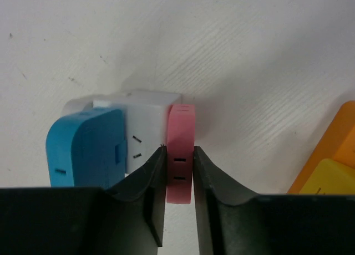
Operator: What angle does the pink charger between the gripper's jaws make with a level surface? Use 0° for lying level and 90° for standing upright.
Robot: 5°.
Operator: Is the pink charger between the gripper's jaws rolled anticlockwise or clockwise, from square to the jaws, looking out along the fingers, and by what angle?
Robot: Clockwise by 2°.
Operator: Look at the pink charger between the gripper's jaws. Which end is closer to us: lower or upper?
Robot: Upper.
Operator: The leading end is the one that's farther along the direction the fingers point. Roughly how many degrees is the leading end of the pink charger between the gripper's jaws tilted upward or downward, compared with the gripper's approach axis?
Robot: Up by 48°.
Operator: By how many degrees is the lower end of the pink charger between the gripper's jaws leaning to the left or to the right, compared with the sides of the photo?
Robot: Left by 2°.
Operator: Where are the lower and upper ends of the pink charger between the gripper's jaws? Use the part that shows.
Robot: 178,203 and 182,104
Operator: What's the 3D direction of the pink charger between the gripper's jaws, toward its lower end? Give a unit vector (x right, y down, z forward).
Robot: [-0.03, 0.99, 0.16]
